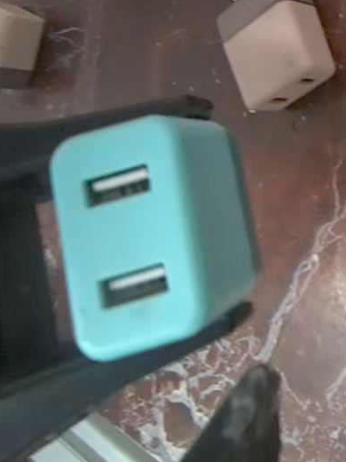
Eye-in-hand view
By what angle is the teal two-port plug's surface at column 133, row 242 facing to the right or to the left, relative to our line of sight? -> To the left by 23 degrees.
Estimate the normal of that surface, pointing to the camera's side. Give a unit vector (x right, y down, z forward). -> [-0.34, 0.10, -0.93]
